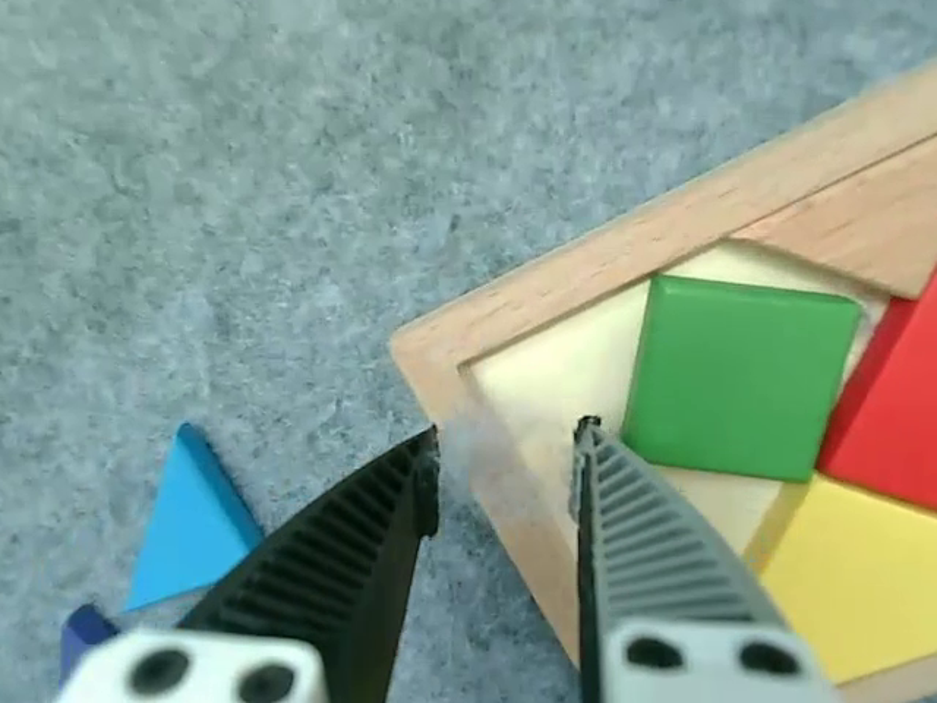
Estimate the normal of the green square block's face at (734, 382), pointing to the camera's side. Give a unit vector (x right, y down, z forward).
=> [-0.08, 0.30, -0.95]
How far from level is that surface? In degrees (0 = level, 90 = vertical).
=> 1°
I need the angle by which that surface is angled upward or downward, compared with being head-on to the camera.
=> down by 21°
